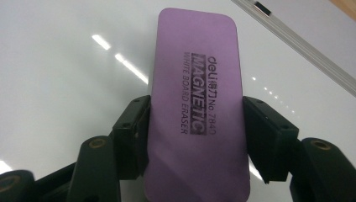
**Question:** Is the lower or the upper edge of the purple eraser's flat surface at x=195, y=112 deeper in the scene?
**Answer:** Upper.

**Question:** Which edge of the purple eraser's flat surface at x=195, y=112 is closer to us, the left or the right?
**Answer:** Left.

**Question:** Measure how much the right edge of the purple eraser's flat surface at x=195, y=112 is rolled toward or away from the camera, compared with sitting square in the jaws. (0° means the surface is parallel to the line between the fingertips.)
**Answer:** Away by 4 degrees.

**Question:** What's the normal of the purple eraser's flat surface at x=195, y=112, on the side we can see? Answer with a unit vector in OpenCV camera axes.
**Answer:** x=0.08, y=-0.25, z=-0.97

